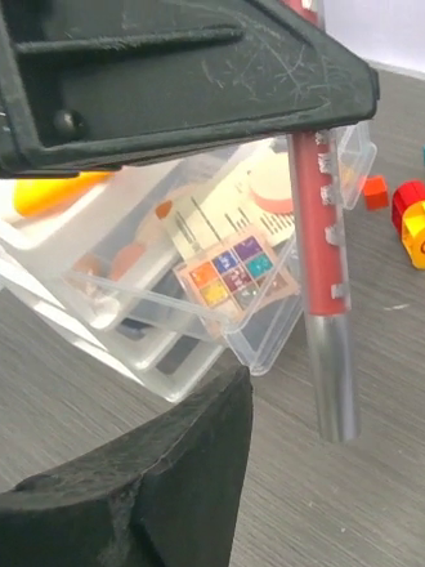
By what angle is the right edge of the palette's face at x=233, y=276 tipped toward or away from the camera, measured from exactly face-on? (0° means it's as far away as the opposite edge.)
Toward the camera by 21°
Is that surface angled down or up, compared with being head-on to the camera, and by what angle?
Up by 33°
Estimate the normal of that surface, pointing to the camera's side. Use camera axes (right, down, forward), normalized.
[-0.34, -0.50, -0.80]
